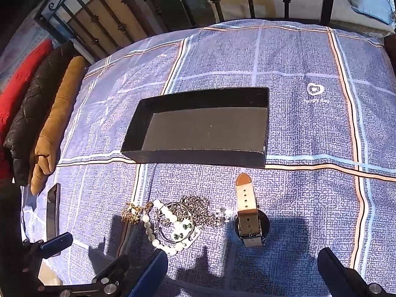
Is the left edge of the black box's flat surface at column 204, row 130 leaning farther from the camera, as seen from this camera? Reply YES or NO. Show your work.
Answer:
Normal (right, down, forward): (-0.35, -0.43, -0.83)
Result: YES
